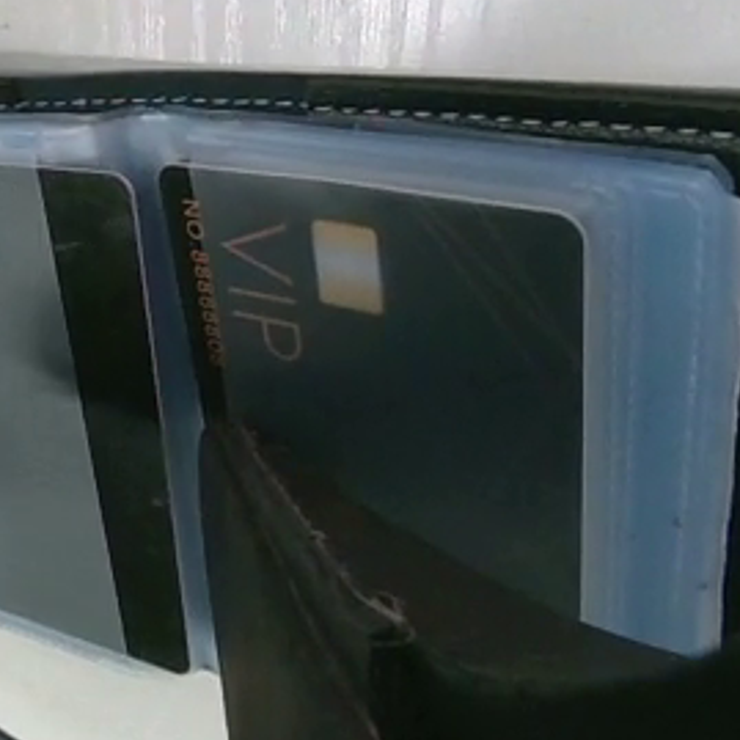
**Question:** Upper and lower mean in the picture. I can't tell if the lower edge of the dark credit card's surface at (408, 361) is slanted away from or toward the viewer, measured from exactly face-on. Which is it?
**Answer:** away

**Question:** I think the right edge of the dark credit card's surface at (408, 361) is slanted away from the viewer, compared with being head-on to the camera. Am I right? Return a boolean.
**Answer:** false

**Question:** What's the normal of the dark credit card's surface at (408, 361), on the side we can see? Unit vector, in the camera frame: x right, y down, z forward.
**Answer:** [-0.42, 0.47, -0.78]

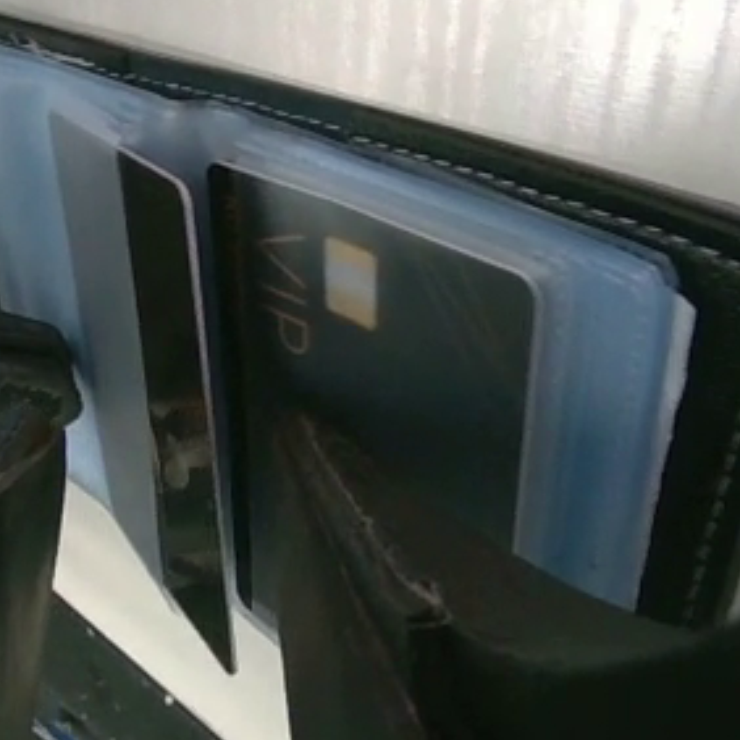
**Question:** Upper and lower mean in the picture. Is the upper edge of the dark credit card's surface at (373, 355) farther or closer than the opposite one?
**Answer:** closer

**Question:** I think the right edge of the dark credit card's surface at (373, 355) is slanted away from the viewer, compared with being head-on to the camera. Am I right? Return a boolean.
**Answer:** false

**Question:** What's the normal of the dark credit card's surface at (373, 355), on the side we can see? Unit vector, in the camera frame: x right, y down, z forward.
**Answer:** [-0.64, 0.38, -0.67]

